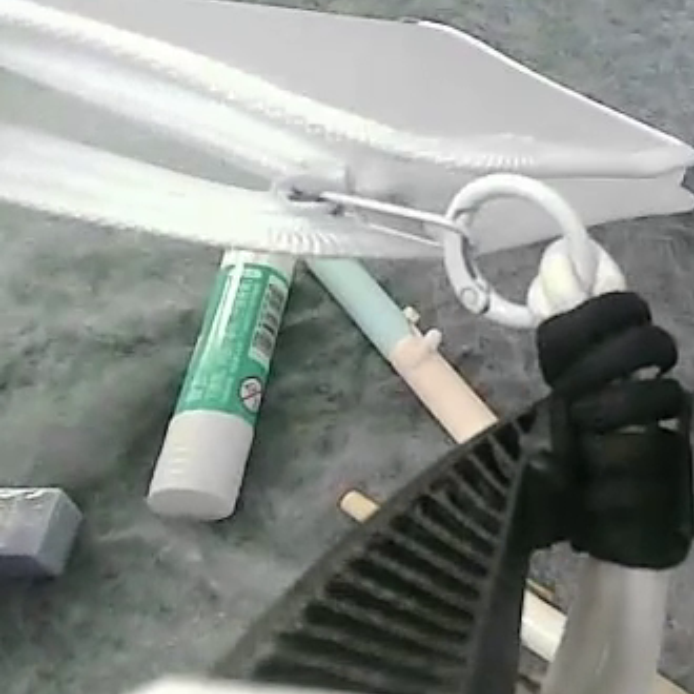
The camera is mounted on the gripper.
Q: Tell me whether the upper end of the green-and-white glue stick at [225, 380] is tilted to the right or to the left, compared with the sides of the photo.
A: right
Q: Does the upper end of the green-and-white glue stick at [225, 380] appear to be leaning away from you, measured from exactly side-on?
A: yes
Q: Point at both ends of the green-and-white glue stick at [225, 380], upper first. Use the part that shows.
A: [259, 250] and [189, 519]
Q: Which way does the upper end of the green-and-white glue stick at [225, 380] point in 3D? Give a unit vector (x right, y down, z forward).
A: x=0.10, y=-0.80, z=0.59
